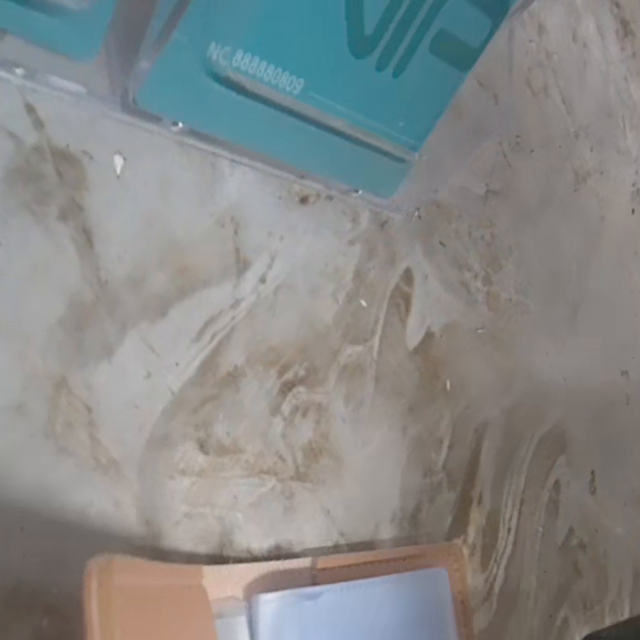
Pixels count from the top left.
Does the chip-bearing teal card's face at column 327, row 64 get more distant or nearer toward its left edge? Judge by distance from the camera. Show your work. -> Normal (right, down, forward): [0.55, 0.62, -0.56]
Result: Nearer.
